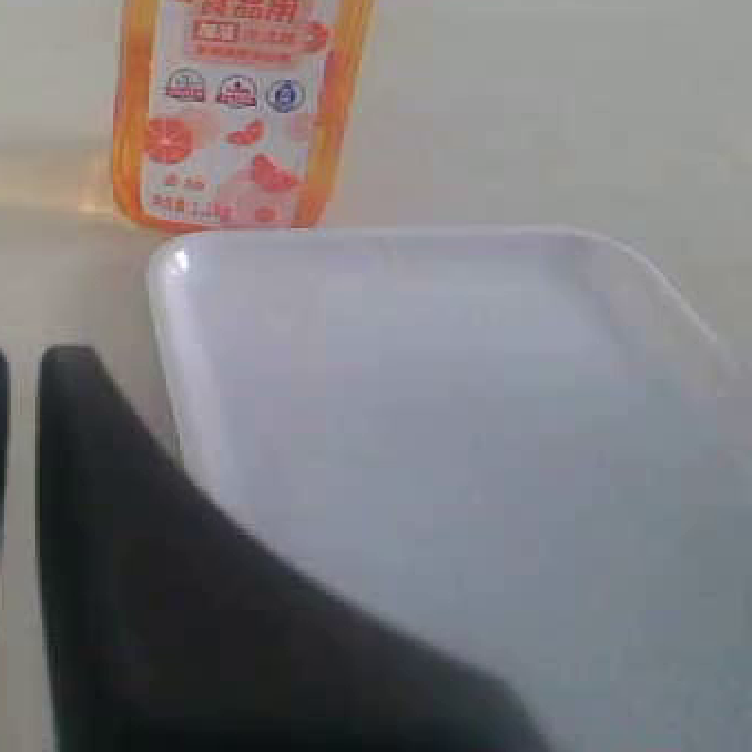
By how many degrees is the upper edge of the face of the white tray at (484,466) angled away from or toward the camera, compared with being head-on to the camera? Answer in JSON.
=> {"direction": "away", "degrees": 43}
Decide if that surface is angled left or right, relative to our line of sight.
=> right
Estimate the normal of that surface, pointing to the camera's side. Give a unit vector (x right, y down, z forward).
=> x=0.20, y=-0.71, z=-0.67
